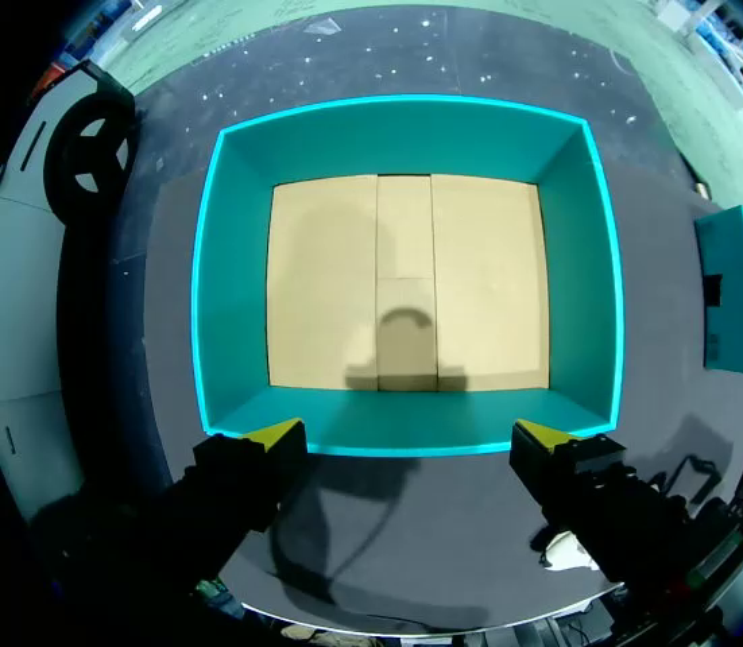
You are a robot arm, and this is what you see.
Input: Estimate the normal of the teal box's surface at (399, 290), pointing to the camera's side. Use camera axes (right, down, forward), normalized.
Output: (-0.14, 0.03, -0.99)
